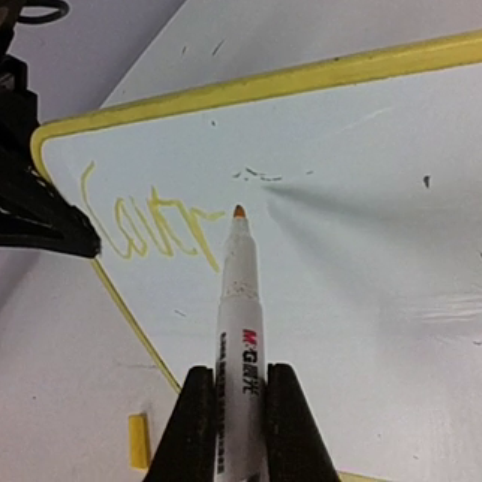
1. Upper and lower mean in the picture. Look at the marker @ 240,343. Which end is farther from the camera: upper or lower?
upper
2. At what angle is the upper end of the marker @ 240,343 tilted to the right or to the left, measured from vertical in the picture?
0 degrees
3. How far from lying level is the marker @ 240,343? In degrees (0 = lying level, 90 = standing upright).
16 degrees
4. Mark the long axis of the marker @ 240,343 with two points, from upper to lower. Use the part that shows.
241,205 and 239,481
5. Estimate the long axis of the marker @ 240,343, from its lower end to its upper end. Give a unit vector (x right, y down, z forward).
(0.00, -0.61, 0.79)
